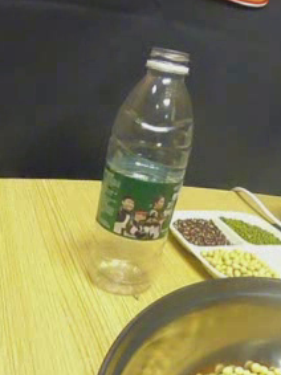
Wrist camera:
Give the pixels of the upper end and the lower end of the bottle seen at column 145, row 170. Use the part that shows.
column 171, row 49 and column 115, row 292

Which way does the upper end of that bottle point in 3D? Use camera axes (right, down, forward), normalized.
[0.20, -0.96, -0.20]

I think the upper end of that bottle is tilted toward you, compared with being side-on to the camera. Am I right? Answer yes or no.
yes

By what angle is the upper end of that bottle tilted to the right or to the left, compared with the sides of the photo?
to the right by 13°

